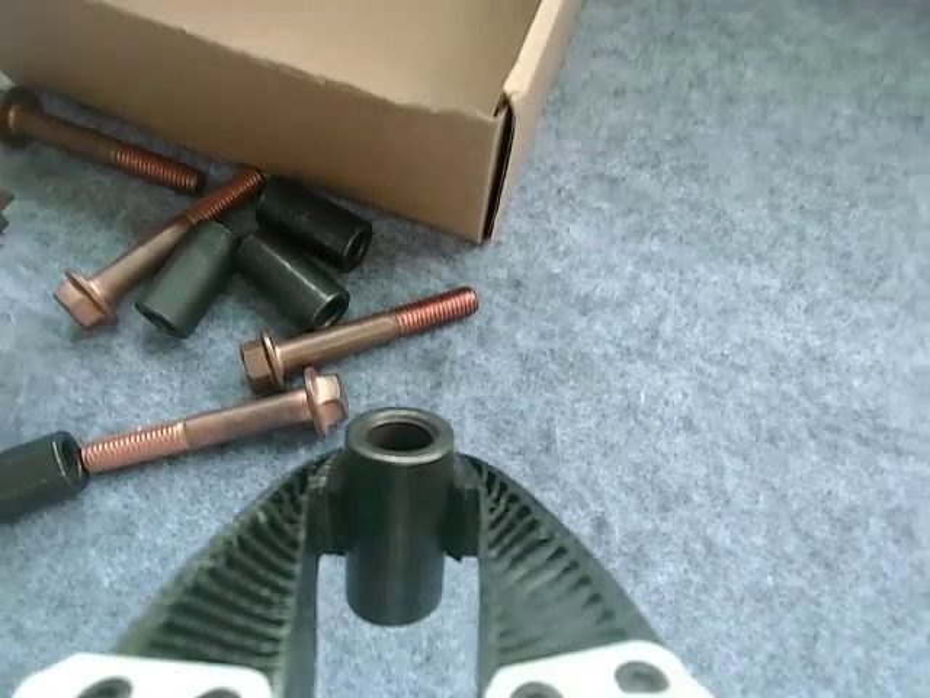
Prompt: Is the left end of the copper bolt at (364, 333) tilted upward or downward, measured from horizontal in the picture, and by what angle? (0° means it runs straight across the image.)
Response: Down by 17 degrees.

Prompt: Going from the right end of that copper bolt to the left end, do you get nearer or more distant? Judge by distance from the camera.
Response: Nearer.

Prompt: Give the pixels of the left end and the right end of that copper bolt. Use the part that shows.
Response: (245, 370) and (477, 297)

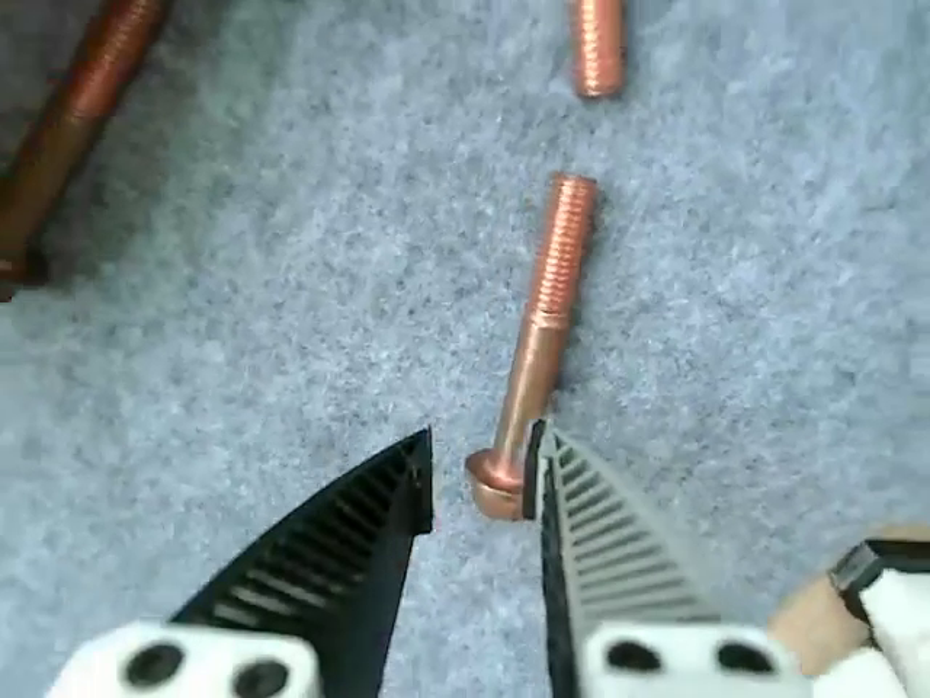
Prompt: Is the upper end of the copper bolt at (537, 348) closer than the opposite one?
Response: Yes.

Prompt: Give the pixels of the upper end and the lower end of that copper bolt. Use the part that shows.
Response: (587, 178) and (488, 516)

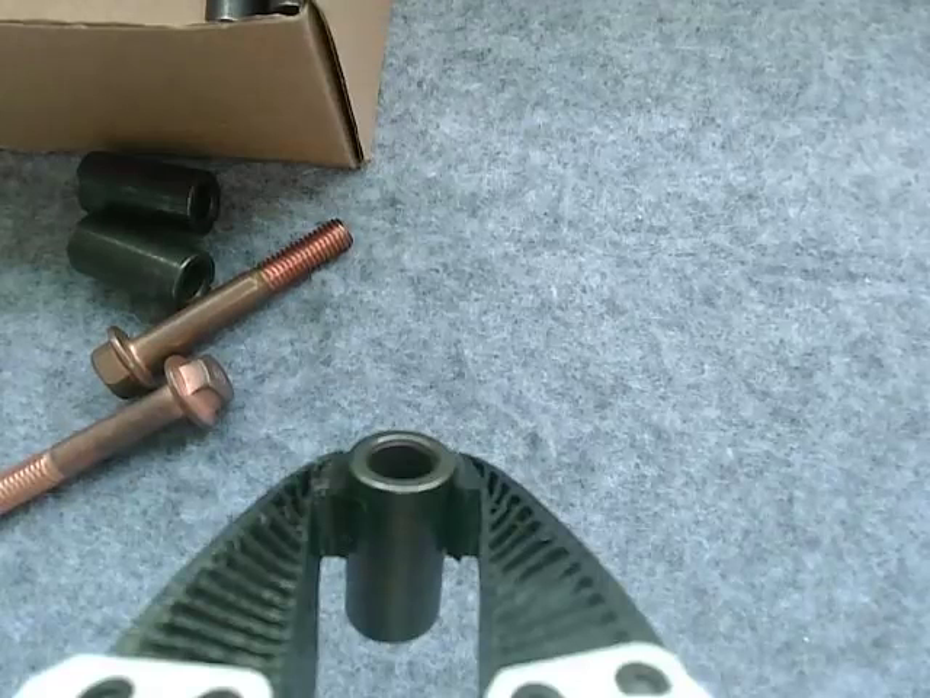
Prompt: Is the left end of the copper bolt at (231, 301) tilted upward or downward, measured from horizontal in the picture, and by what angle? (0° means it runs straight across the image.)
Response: Down by 31 degrees.

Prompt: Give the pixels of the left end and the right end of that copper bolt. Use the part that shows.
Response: (101, 378) and (348, 231)

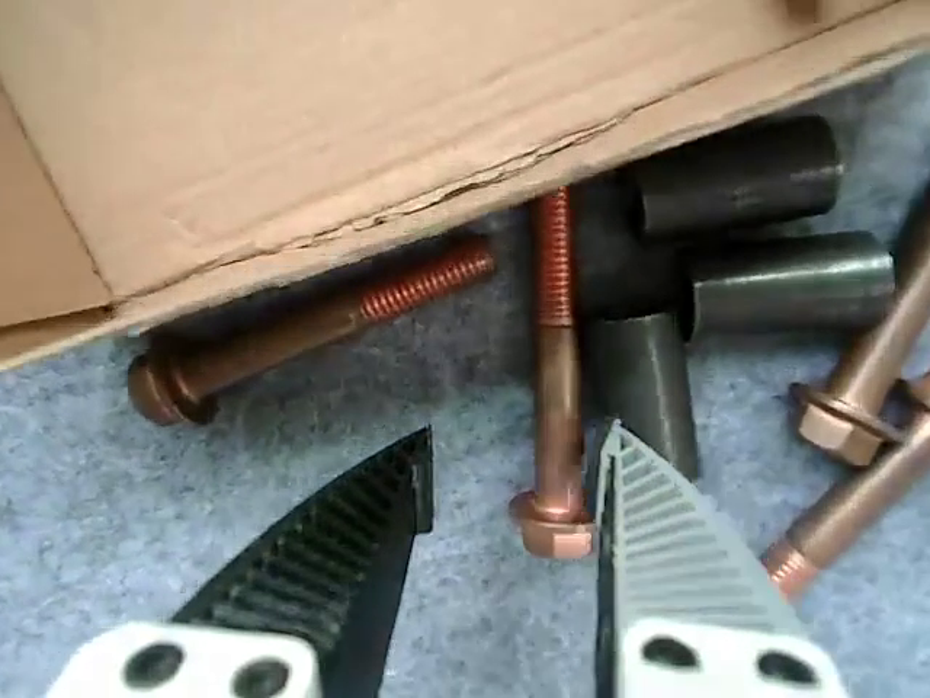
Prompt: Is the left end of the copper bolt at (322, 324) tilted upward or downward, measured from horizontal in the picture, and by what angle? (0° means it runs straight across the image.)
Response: Down by 22 degrees.

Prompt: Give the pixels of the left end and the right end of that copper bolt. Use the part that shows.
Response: (132, 400) and (493, 256)

